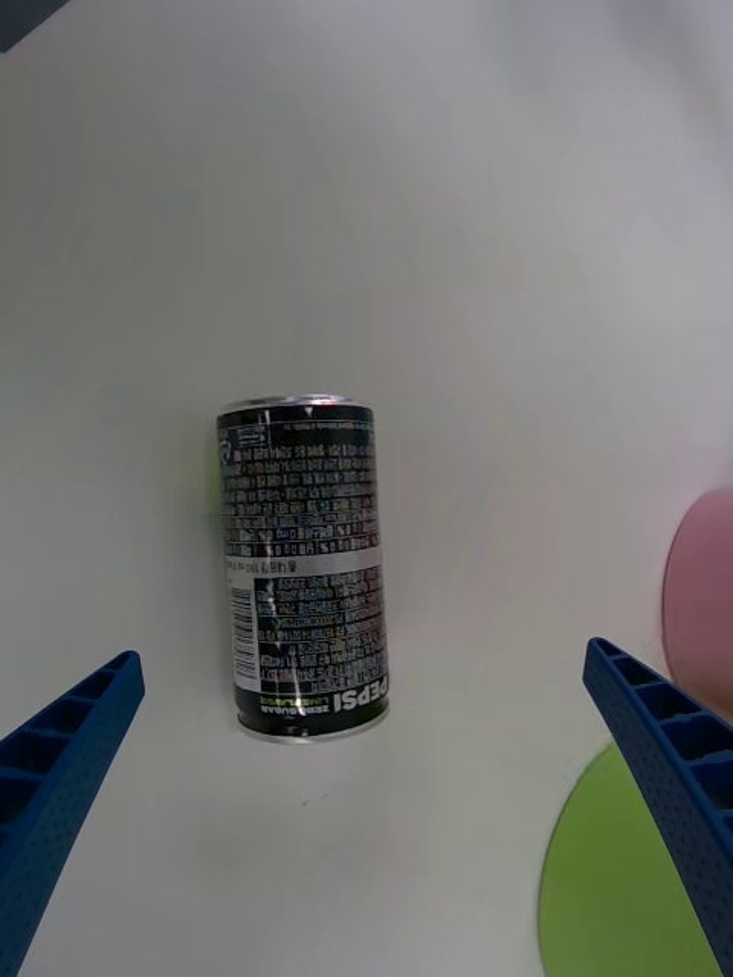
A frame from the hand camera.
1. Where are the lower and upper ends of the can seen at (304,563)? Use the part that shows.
(312,739) and (297,396)
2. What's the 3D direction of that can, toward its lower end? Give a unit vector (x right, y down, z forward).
x=0.05, y=1.00, z=-0.05
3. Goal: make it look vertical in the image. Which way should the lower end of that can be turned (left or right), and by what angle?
Turn it 2 degrees left.
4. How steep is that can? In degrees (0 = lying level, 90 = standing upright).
2 degrees.
